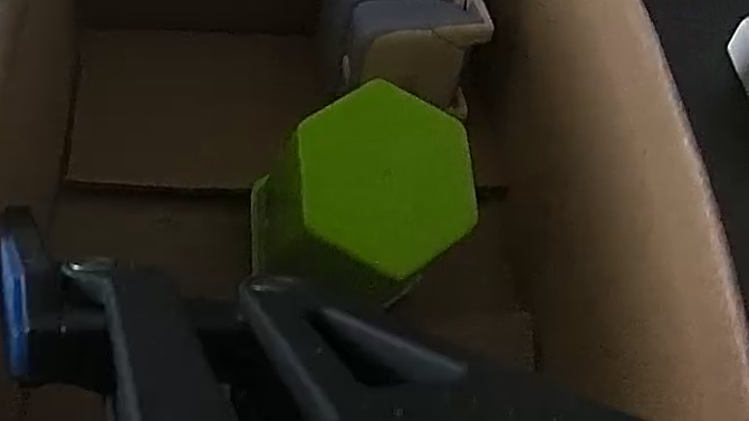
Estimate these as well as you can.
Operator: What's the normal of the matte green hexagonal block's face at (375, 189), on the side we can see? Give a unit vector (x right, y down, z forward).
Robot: x=0.24, y=-0.34, z=-0.91
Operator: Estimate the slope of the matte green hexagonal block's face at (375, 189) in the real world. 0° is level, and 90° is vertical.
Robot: 14°
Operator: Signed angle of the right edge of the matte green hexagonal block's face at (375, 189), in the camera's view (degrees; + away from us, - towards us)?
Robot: 15
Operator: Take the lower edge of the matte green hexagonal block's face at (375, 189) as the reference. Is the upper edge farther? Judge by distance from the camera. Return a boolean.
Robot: True
